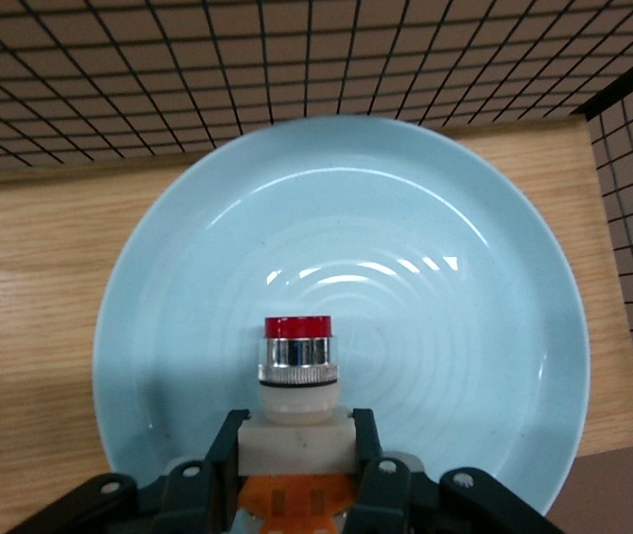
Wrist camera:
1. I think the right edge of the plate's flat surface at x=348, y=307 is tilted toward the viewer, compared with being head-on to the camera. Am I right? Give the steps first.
Normal (right, down, forward): (0.14, -0.11, -0.98)
Result: No.
